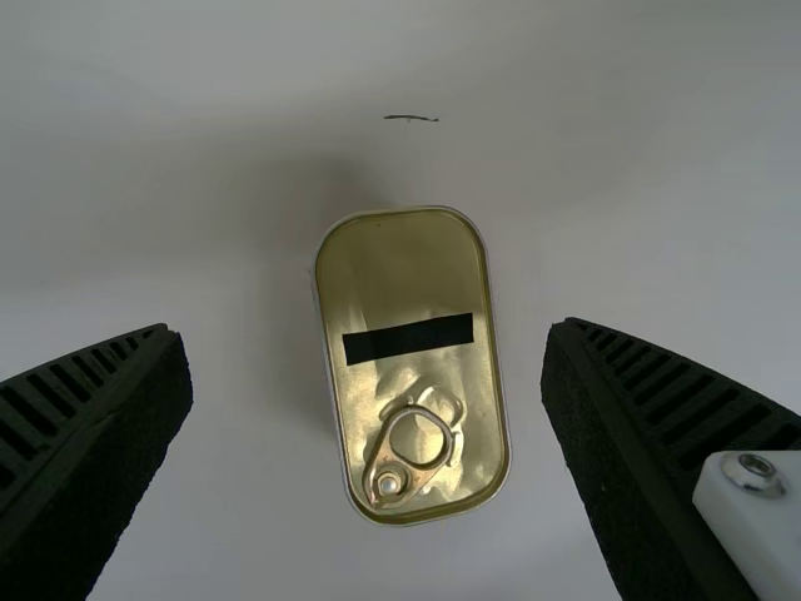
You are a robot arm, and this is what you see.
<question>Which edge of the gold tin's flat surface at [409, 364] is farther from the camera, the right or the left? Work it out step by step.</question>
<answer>Normal (right, down, forward): x=0.21, y=0.04, z=-0.98
Result: Right.</answer>
